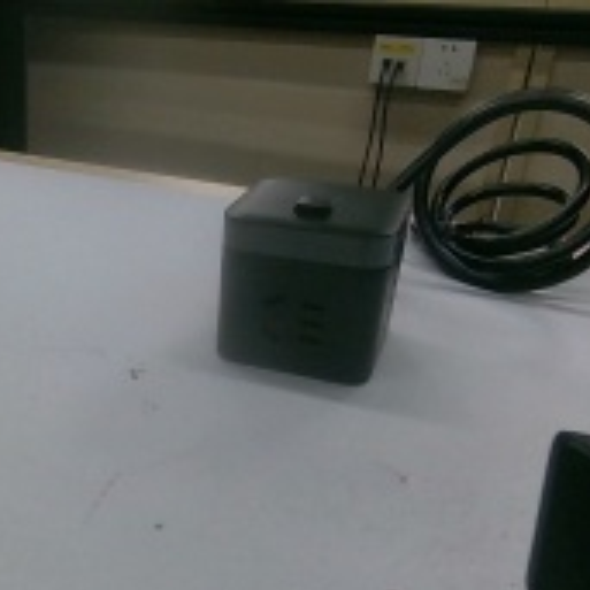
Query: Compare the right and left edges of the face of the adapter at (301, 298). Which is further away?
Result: The left edge.
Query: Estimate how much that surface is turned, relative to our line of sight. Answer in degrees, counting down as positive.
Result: 20
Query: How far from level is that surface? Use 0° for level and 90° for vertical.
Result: 89°.
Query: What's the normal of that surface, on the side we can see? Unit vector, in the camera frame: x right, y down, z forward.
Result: [-0.21, 0.34, -0.92]
